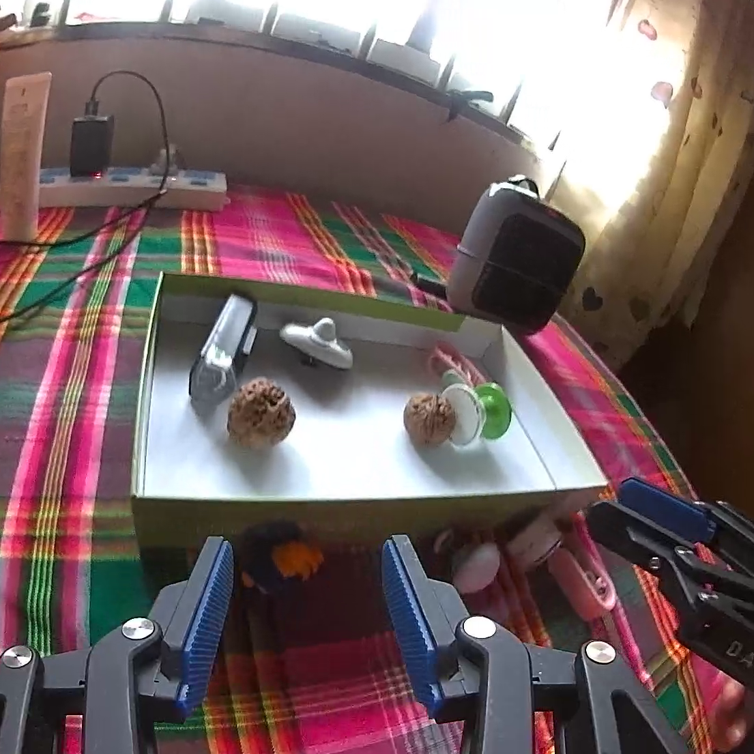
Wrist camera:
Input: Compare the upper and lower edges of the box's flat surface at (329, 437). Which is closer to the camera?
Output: Lower
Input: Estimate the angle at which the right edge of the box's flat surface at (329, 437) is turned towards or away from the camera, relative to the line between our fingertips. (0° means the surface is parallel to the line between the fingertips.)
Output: Away by 15 degrees
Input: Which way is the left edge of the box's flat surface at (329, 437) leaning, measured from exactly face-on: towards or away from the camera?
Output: Towards
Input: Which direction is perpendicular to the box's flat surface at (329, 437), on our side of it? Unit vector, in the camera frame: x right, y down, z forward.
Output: (0.38, -0.73, -0.57)
